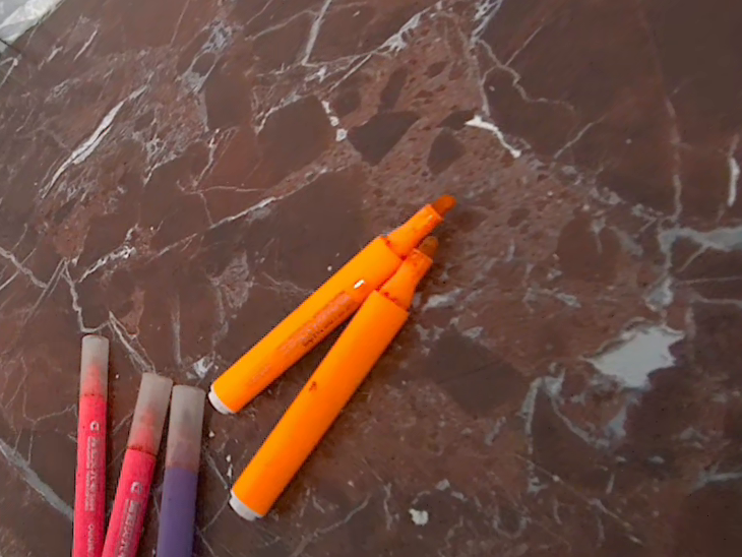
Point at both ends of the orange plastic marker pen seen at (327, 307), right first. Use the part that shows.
(452, 197) and (214, 407)
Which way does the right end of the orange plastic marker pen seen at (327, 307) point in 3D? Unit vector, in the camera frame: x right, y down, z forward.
(0.73, -0.65, -0.19)
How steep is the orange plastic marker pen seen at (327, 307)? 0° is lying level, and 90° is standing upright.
1 deg
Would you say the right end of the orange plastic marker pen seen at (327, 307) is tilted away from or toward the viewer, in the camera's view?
Toward
